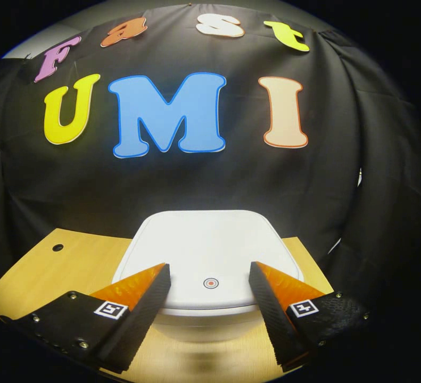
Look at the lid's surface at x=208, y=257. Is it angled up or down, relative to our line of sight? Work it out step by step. Normal (right, down, forward): [0.03, -0.93, -0.37]
Result: up
